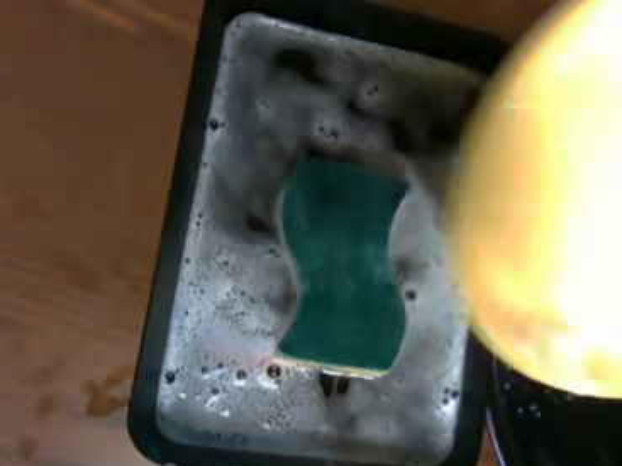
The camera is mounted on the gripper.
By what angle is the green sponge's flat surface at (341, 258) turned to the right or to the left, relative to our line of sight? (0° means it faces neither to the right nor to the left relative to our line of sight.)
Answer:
Right by 5°.
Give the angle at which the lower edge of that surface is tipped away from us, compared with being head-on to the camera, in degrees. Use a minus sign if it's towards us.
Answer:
-1
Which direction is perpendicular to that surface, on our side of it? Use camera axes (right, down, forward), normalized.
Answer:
x=0.04, y=-0.06, z=-1.00
